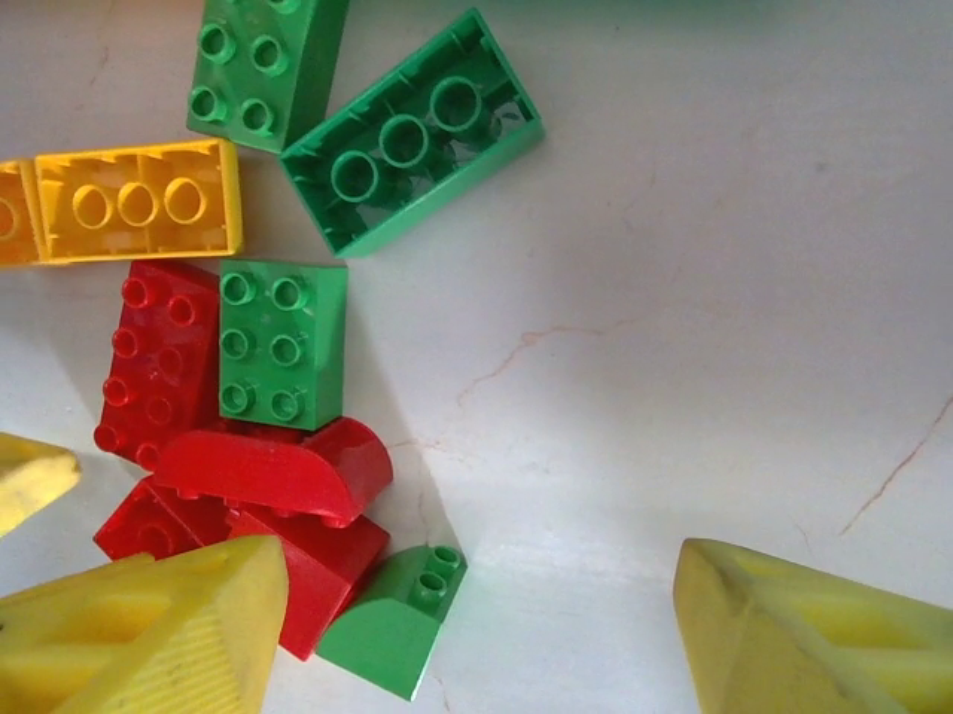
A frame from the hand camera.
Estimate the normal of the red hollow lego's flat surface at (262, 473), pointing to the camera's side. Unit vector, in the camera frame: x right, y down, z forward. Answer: x=-0.21, y=0.15, z=-0.97
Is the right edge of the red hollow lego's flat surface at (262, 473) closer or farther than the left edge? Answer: closer
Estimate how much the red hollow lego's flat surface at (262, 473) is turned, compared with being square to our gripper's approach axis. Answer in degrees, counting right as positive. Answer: -12
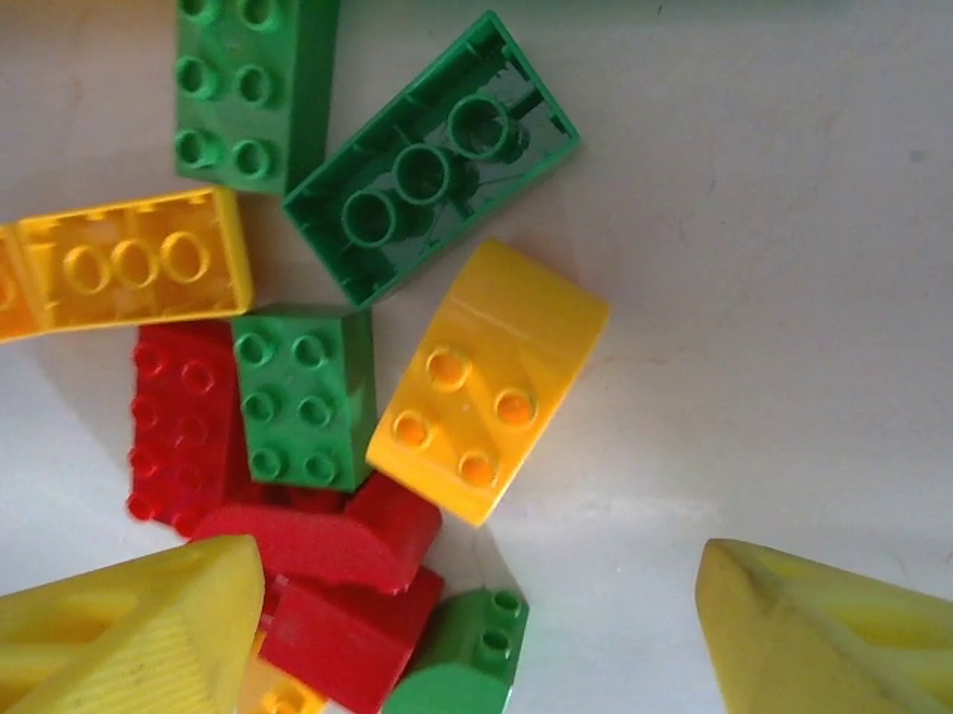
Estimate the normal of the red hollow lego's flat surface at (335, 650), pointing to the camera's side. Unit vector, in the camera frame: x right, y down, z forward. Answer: x=-0.24, y=0.25, z=-0.94
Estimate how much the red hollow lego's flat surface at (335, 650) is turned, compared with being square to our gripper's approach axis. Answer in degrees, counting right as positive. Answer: -14
